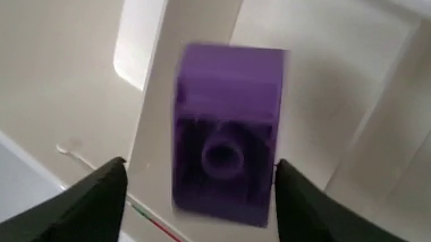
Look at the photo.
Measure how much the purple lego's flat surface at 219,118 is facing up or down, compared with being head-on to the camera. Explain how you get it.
Normal (right, down, forward): x=-0.26, y=0.34, z=-0.90
Result: 20° down
